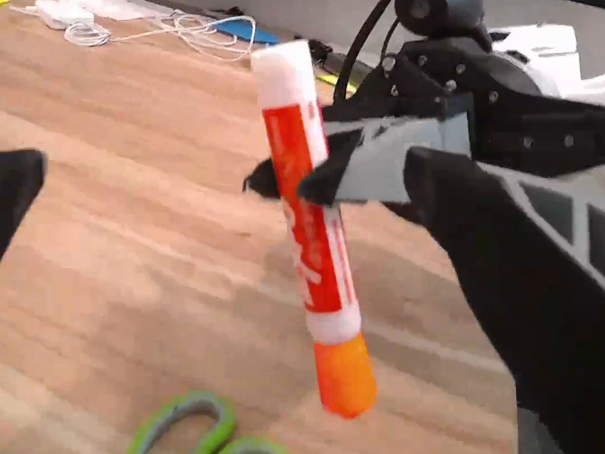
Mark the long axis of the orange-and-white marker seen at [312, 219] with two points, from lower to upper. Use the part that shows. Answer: [354, 417] and [273, 45]
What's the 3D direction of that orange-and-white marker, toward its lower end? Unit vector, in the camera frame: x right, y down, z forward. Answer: x=0.19, y=0.92, z=0.35
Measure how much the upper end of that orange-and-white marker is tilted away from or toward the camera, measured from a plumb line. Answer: 7 degrees away from the camera
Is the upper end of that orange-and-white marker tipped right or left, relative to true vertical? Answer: left
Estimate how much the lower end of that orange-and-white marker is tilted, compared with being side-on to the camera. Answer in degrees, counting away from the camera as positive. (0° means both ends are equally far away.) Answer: 22
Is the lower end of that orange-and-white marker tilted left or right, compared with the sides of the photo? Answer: right
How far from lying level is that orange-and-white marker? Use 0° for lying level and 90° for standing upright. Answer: 63 degrees
